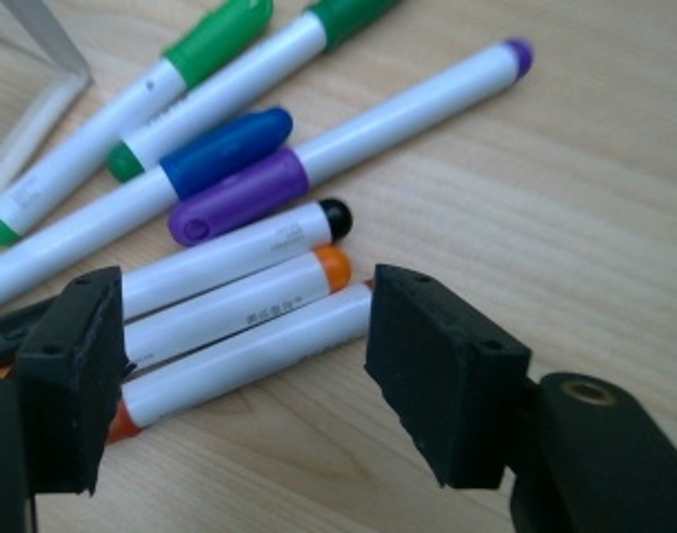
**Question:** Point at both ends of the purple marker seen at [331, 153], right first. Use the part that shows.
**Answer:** [533, 52] and [172, 232]

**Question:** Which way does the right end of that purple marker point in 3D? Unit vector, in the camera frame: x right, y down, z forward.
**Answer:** x=0.84, y=-0.45, z=0.29

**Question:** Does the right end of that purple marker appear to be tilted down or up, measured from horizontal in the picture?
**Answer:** Up

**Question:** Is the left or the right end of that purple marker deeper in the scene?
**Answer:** The right end

